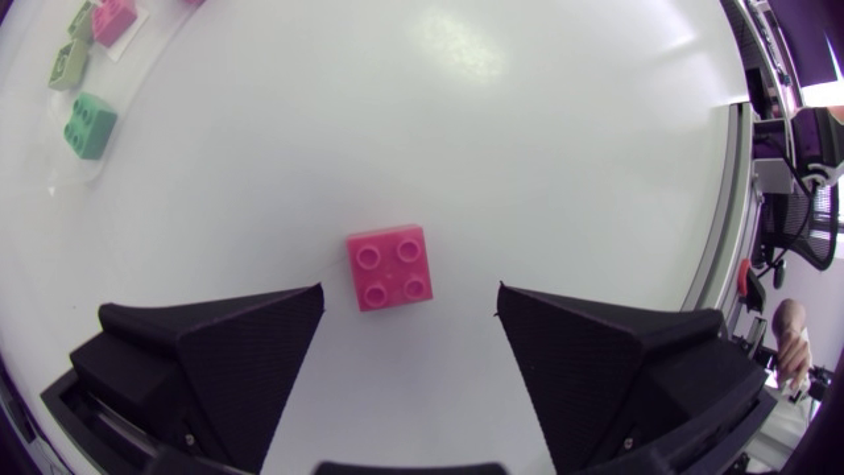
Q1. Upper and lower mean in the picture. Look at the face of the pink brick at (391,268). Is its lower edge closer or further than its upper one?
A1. Further

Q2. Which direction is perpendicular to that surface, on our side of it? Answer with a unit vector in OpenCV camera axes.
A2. (0.19, 0.11, -0.98)

